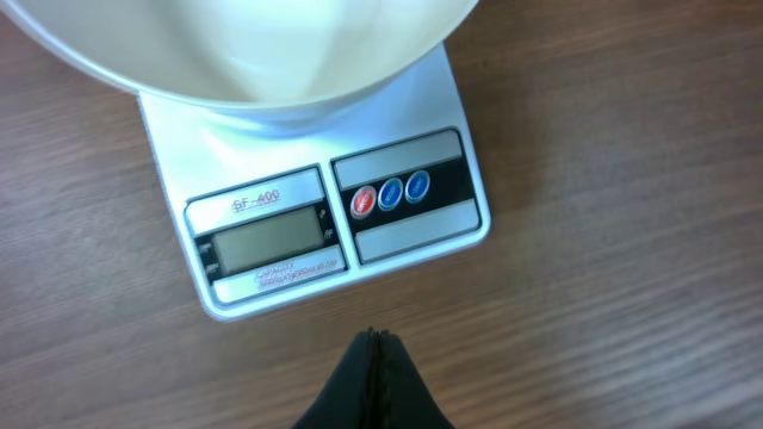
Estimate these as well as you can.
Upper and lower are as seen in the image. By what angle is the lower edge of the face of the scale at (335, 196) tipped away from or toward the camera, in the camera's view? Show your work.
Normal (right, down, forward): x=0.12, y=0.06, z=-0.99
Result: 0 deg.
